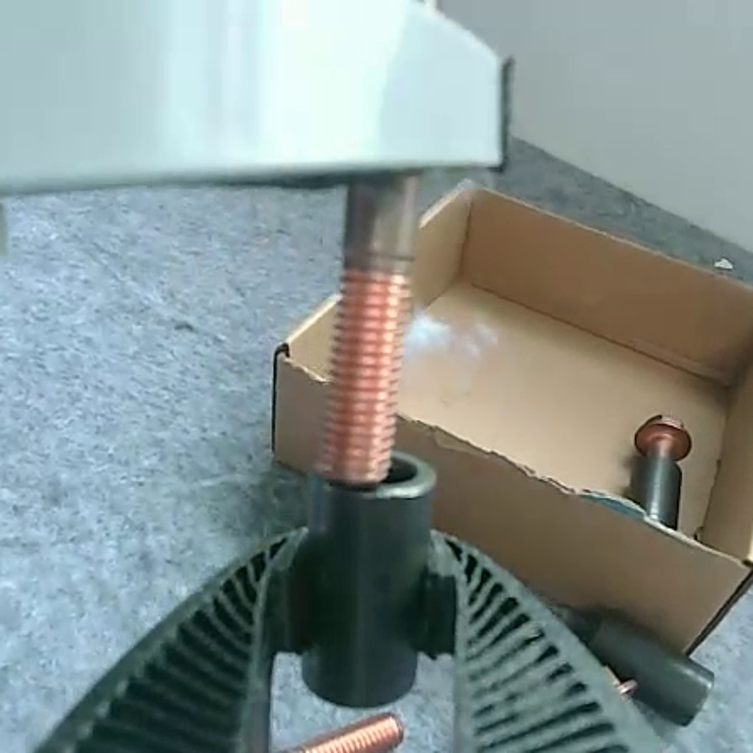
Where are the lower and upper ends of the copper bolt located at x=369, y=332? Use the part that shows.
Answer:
x=349, y=484 and x=388, y=174
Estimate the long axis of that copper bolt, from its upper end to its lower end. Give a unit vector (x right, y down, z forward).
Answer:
(-0.13, 0.97, 0.22)
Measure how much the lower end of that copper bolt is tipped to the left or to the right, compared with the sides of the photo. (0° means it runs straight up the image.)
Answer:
To the left by 7 deg.
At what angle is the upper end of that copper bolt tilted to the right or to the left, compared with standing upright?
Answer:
To the left by 1 deg.
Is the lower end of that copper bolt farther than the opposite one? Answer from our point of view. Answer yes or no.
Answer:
Yes.
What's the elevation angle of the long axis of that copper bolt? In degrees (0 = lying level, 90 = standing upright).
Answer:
62 deg.
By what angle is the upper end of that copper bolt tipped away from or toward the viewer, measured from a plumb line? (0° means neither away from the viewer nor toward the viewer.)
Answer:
Away from the viewer by 28 deg.
